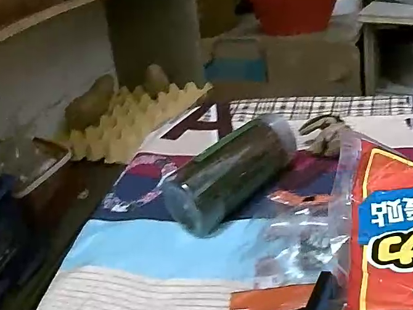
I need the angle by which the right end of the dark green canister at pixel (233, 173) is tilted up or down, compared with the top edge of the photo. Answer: 37° up
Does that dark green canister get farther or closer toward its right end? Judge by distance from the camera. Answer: farther
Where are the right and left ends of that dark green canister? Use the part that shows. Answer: (294, 128) and (173, 220)
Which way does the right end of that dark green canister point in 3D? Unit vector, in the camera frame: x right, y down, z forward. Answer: (0.73, -0.47, 0.49)
